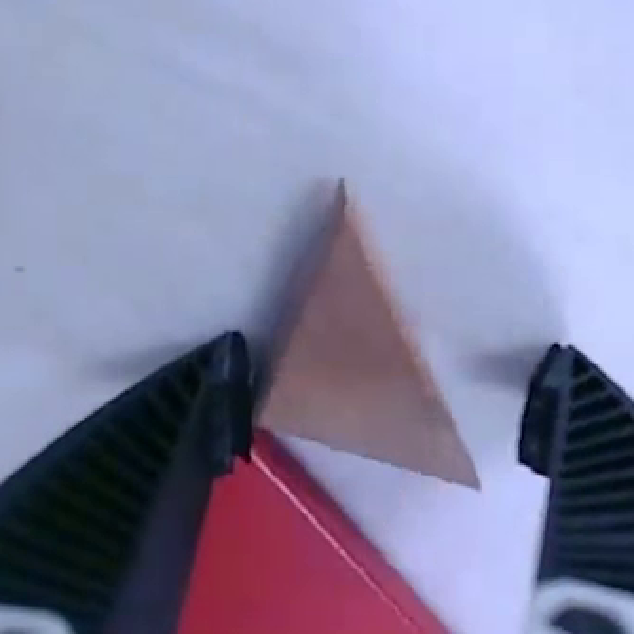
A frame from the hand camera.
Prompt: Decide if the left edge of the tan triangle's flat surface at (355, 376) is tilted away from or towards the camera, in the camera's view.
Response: Towards the camera.

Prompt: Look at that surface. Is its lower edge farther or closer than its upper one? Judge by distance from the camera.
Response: Farther.

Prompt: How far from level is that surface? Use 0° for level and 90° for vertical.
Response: 2°.

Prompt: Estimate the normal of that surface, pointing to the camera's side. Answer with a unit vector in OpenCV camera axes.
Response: x=0.09, y=0.41, z=-0.91

